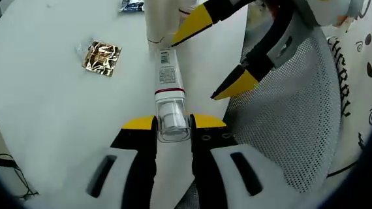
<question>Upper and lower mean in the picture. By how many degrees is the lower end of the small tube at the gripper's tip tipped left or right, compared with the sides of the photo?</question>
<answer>5 degrees right</answer>
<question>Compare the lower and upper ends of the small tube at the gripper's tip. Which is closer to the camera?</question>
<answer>the lower end</answer>
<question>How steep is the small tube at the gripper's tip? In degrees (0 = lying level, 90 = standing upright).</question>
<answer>24 degrees</answer>
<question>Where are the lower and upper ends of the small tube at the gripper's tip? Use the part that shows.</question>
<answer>(174,141) and (166,48)</answer>
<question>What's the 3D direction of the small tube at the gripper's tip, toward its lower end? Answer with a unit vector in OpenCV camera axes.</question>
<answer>[0.15, 0.84, -0.52]</answer>
